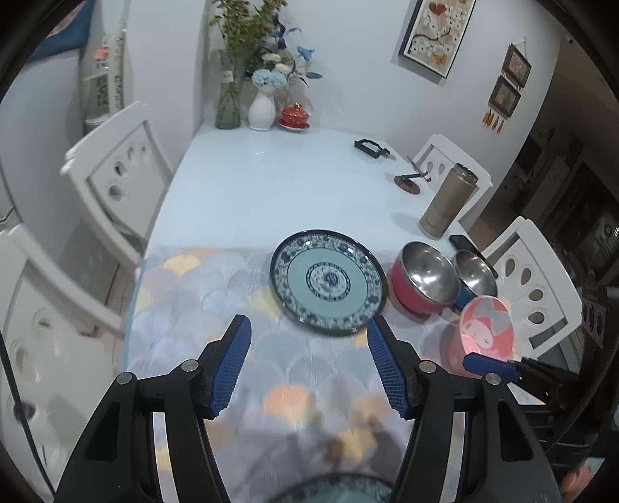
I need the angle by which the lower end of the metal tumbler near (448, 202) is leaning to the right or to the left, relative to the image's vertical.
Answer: 31° to the left.
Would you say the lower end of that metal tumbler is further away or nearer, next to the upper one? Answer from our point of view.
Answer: Further away.
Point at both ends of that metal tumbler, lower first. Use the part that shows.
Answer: (428, 234) and (467, 168)
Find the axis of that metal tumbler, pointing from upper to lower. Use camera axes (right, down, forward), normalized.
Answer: (-0.21, 0.69, 0.69)
